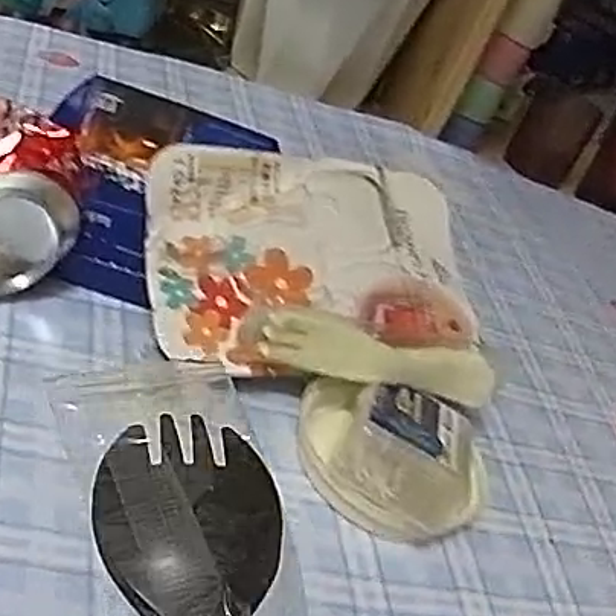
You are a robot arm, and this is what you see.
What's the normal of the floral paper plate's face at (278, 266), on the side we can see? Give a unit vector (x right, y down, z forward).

[0.36, -0.38, -0.85]

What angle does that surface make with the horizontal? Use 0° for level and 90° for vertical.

30 deg

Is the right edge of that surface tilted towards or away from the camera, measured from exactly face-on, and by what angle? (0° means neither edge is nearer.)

21 deg away

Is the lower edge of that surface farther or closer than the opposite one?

closer

